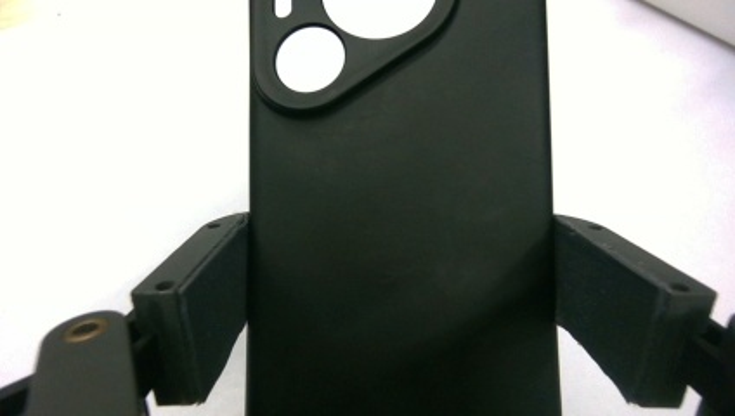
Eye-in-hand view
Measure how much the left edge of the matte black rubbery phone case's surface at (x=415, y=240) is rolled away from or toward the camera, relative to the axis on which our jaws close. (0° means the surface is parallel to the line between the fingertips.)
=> Away by 5 deg
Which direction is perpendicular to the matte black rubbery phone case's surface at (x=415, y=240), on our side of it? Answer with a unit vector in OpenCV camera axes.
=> [-0.09, -0.01, -1.00]
